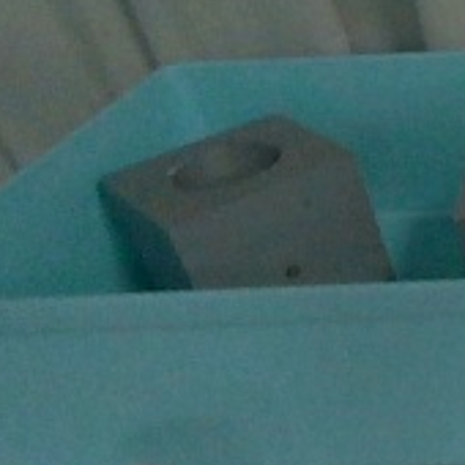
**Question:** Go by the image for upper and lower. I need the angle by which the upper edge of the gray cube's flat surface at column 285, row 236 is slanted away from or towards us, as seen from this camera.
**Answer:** 21° towards us

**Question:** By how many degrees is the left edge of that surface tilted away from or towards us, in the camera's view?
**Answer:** 25° towards us

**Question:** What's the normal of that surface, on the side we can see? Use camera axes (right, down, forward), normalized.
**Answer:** (0.37, 0.32, -0.87)

